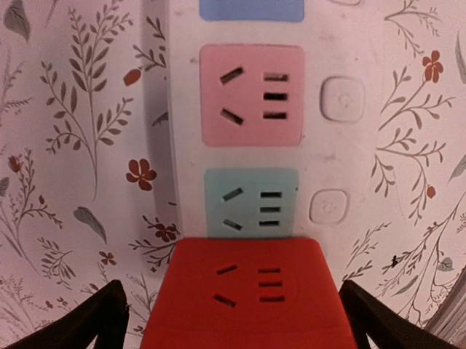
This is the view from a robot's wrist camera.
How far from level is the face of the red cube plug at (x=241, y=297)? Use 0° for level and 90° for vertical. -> 88°.
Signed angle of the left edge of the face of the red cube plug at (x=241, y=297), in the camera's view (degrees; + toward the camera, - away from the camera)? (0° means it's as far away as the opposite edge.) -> 2
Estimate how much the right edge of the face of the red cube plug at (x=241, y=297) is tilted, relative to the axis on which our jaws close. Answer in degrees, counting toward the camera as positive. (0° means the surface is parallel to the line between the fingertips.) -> 0
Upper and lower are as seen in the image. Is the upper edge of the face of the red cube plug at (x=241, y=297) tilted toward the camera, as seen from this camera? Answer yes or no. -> No.
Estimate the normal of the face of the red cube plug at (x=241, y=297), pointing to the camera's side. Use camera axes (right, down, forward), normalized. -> x=0.01, y=-0.92, z=-0.40
